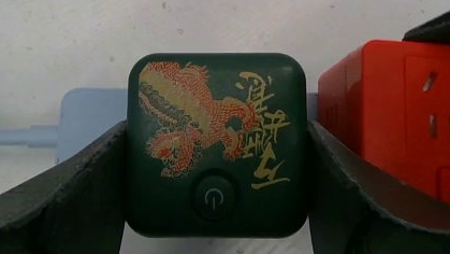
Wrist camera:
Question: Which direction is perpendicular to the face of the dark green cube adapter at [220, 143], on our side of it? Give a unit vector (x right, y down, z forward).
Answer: (-0.02, -0.05, -1.00)

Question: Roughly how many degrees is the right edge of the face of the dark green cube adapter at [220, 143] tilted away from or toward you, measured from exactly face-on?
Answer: toward by 2 deg

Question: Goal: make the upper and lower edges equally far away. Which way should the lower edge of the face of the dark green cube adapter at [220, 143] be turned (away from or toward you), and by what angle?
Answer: turn it away from me by 1 deg

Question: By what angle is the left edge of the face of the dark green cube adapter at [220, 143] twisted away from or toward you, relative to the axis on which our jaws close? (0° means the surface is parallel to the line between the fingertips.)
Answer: 0 deg

